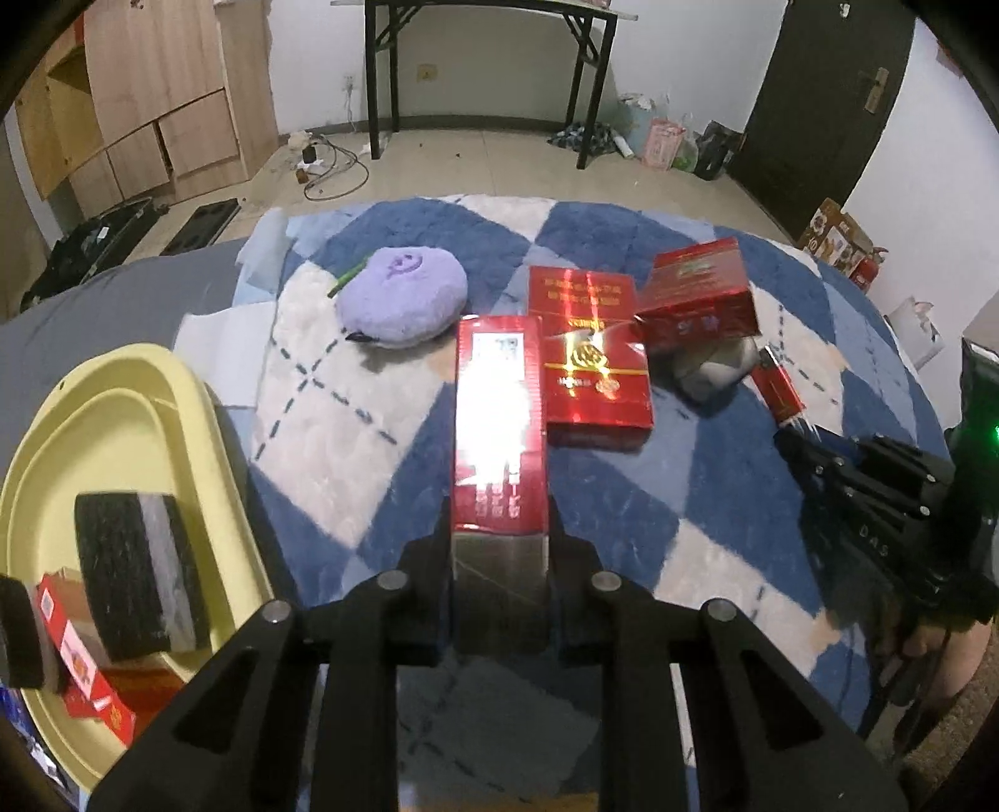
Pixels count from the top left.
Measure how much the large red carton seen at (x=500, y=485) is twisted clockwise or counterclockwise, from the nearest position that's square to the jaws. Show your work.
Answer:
Ends: upper (x=498, y=315); lower (x=501, y=653)
Axis, lower to upper (right, down, forward): (-0.01, -0.94, 0.35)
Fingers: (-0.03, -0.25, 0.97)
Result: 0°
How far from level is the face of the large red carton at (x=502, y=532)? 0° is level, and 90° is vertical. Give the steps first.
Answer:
Normal (right, down, forward): (-0.07, -0.37, -0.93)
Up: (0.08, -0.44, -0.89)
Result: 10°
